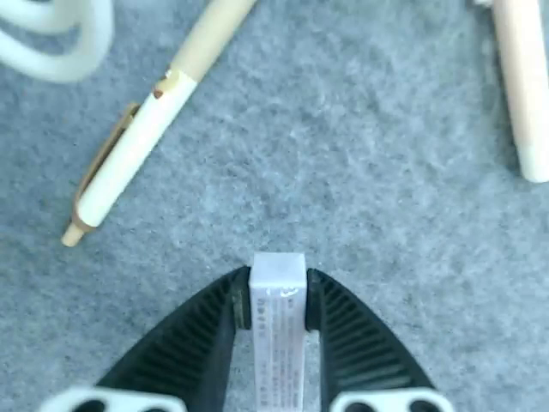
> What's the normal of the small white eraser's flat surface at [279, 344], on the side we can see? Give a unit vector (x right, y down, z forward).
x=0.03, y=0.45, z=-0.89
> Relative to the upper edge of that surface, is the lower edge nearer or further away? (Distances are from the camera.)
Further away.
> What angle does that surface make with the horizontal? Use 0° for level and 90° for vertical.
11°.
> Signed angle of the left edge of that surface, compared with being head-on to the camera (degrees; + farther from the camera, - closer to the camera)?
-3
